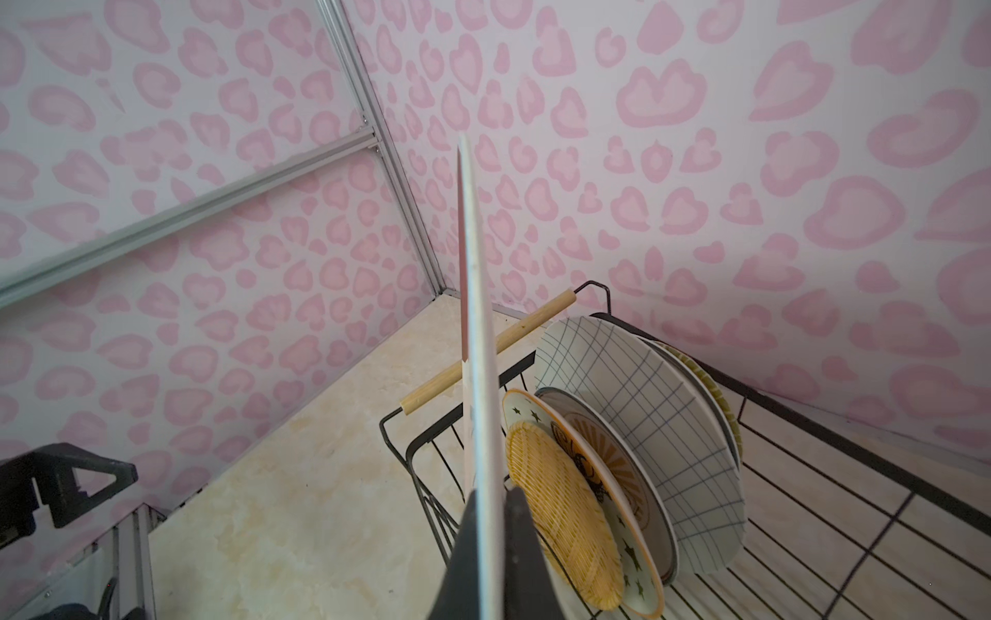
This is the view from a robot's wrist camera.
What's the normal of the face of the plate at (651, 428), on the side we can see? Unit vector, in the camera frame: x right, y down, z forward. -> [-0.84, 0.32, -0.43]
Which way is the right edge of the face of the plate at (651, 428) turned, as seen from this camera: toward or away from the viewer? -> Toward.
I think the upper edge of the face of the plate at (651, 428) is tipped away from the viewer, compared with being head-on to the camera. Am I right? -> No.
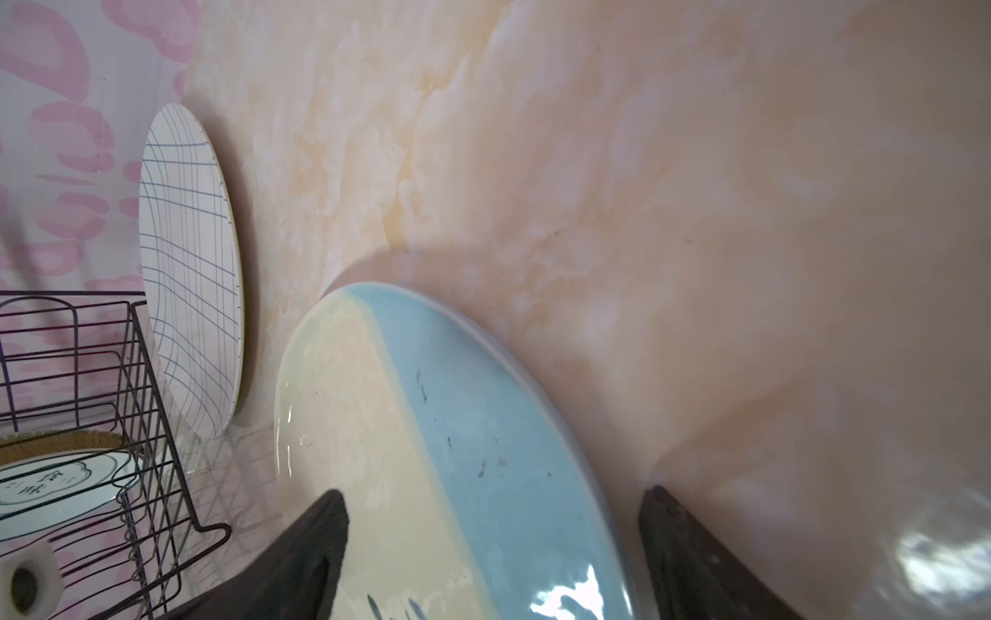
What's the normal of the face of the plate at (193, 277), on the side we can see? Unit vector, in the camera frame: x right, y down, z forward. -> [-0.57, 0.10, -0.82]
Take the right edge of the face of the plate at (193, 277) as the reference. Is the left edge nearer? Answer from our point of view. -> No.
